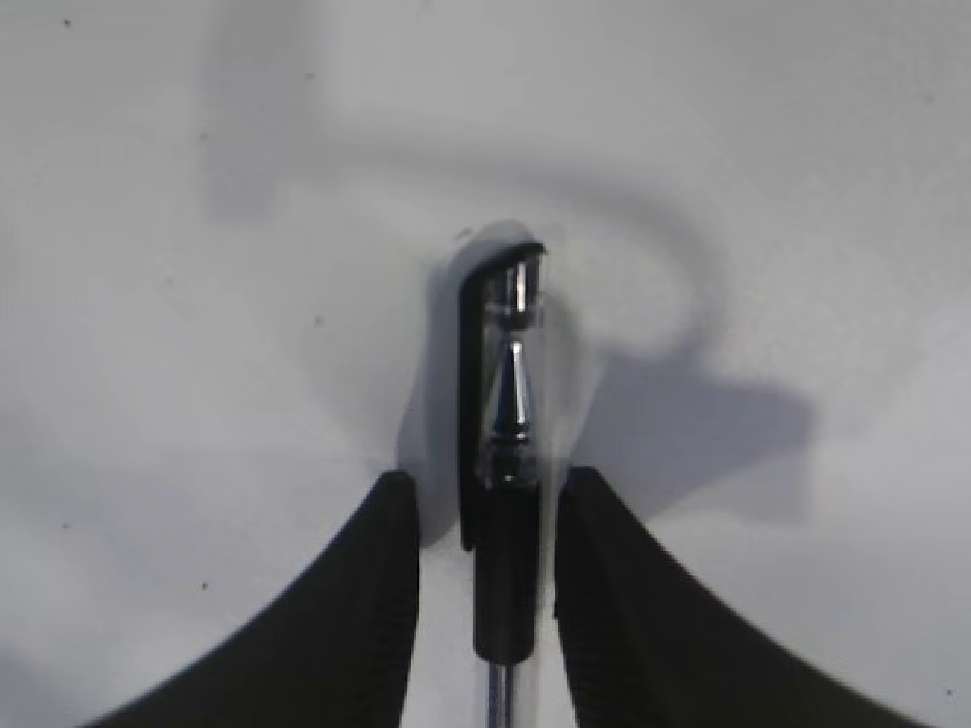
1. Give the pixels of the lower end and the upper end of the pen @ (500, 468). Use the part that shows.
(508, 727) and (493, 241)
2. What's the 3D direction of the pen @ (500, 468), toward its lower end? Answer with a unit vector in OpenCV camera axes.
[0.03, 0.96, 0.27]
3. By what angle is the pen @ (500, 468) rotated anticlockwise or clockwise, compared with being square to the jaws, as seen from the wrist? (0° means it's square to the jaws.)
Anticlockwise by 2°.
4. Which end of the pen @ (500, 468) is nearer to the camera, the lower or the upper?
The upper end.
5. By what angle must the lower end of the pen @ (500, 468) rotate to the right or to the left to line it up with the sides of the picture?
Turn it to the left by 2°.
